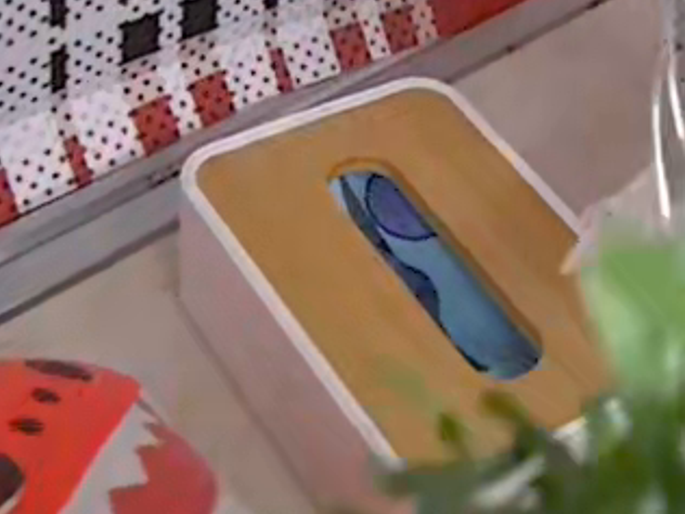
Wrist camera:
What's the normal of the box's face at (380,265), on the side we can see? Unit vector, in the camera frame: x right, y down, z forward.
x=0.09, y=-0.71, z=-0.70
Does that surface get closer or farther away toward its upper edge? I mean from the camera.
farther away
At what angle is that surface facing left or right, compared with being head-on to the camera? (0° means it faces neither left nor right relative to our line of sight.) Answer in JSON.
{"direction": "right", "degrees": 8}
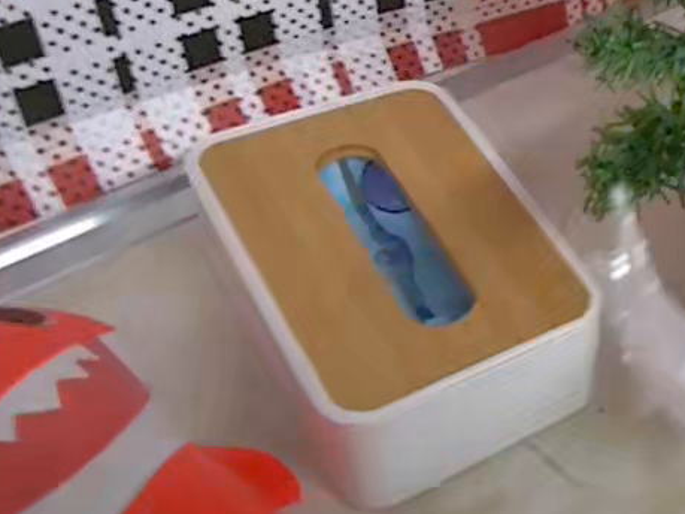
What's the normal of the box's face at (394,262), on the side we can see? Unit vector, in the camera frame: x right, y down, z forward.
x=-0.10, y=-0.70, z=-0.71
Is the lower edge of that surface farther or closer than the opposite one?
closer
